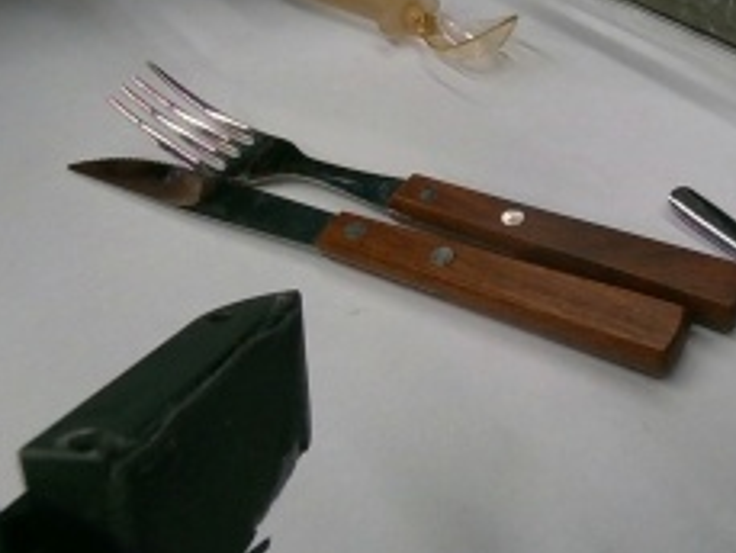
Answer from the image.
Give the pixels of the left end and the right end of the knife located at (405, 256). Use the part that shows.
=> (76, 154) and (683, 343)
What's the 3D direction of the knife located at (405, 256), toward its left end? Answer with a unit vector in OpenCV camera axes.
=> (-0.76, -0.26, 0.60)
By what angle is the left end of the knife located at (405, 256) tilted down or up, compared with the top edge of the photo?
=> 17° up.
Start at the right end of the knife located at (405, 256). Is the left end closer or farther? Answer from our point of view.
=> Farther.
